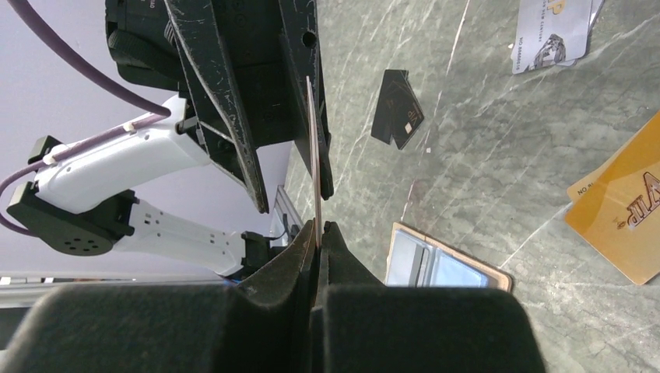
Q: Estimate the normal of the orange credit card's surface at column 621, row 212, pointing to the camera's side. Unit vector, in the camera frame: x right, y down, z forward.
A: [-0.92, -0.07, -0.37]
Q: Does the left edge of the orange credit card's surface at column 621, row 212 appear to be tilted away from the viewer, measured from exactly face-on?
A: yes
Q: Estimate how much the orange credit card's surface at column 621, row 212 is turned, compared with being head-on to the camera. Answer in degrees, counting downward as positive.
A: -2
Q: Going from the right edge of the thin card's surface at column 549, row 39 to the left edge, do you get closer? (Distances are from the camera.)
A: no
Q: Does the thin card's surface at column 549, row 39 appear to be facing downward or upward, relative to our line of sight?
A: upward
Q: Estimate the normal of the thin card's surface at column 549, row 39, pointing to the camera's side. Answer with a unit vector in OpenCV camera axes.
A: [-0.92, -0.08, -0.39]
